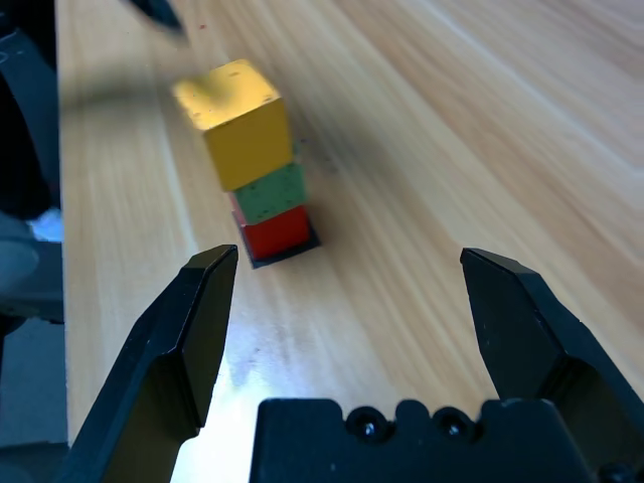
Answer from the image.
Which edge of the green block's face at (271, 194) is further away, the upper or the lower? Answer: lower
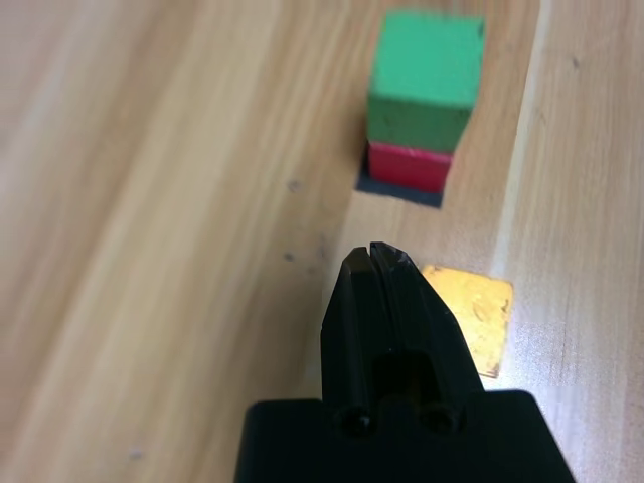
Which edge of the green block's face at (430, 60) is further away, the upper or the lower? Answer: upper
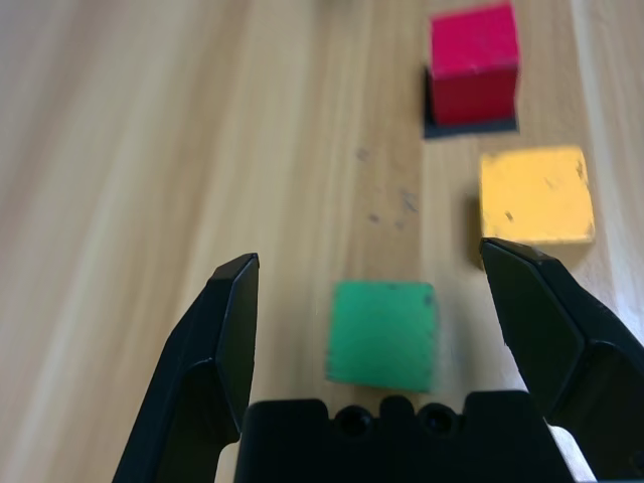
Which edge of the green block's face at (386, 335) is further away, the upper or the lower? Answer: upper
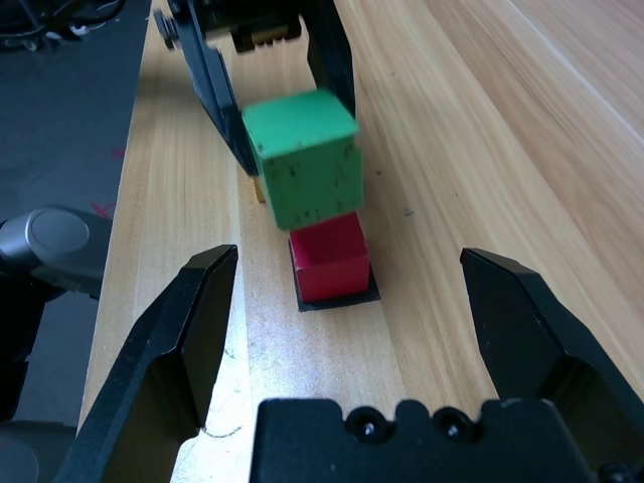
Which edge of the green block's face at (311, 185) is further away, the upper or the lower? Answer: lower
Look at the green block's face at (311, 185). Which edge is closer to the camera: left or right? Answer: left
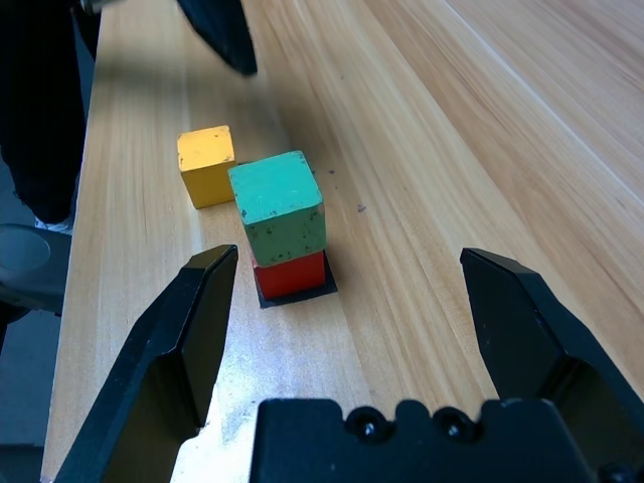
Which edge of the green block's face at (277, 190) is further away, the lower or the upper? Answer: upper
